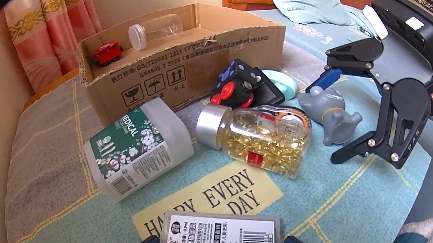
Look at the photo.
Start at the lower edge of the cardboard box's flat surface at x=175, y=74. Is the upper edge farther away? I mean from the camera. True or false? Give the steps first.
Normal (right, down, forward): [0.57, 0.54, -0.62]
Result: false
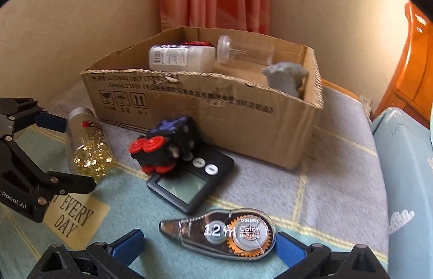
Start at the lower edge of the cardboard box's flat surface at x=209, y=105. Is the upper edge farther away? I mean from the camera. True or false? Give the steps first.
Normal (right, down, forward): [-0.34, 0.62, -0.71]
Result: false
